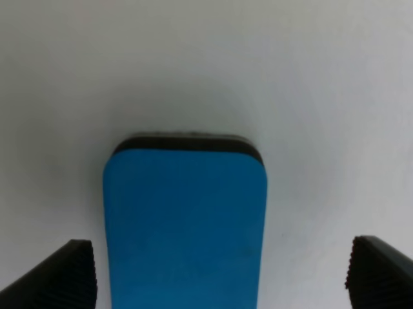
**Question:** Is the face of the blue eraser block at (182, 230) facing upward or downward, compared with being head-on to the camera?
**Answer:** Downward.

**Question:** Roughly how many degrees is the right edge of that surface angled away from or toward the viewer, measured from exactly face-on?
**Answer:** 4 degrees toward the viewer.

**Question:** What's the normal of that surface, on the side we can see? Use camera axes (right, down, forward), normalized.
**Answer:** x=0.00, y=0.37, z=-0.93

